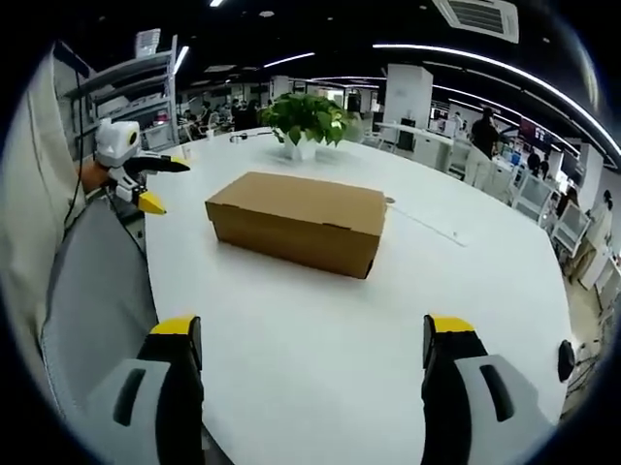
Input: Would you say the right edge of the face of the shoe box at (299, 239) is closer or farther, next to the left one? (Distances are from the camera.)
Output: Closer.
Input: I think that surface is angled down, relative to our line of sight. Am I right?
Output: Yes.
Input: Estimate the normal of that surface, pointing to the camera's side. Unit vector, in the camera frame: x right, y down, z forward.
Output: x=-0.32, y=0.59, z=-0.74
